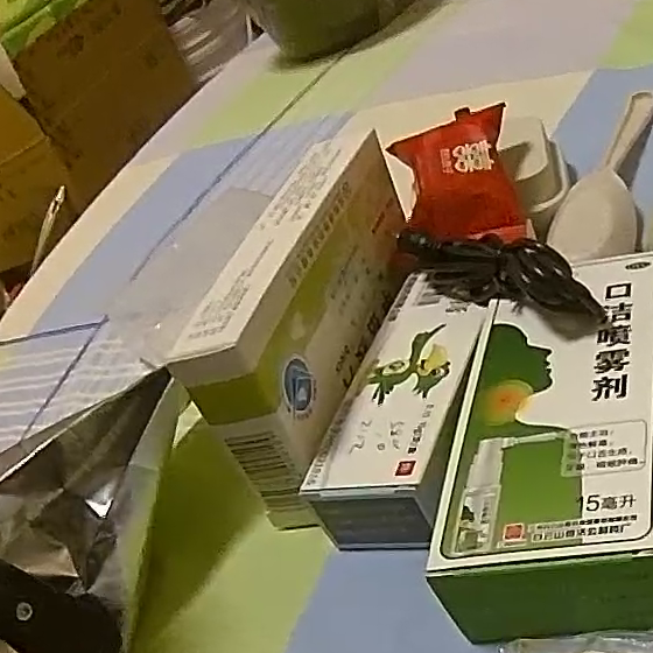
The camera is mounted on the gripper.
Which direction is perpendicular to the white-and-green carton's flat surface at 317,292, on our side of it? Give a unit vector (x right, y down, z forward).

[0.86, -0.15, -0.49]

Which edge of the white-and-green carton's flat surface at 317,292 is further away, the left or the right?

right

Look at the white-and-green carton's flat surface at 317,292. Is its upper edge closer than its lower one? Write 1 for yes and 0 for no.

0

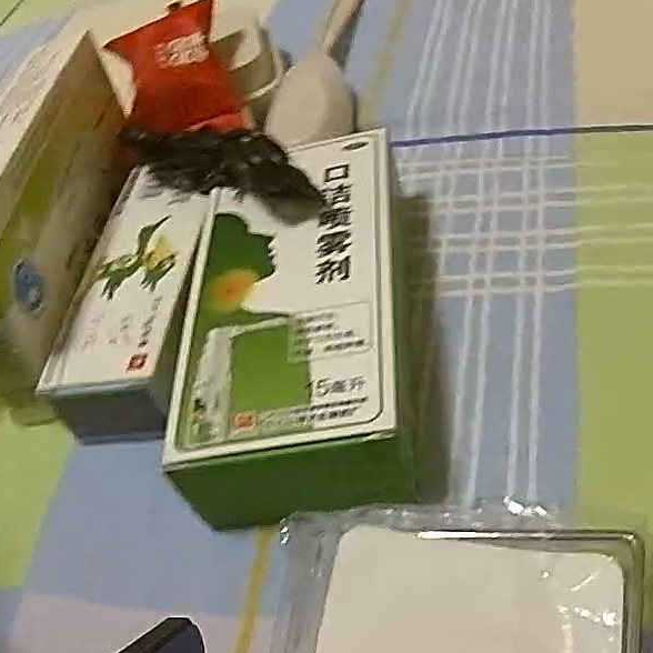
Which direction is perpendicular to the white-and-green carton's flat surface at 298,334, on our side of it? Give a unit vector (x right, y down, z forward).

[-0.28, -0.65, -0.71]

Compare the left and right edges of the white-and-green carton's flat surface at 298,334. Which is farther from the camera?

left

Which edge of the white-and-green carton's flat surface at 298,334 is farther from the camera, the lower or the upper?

upper

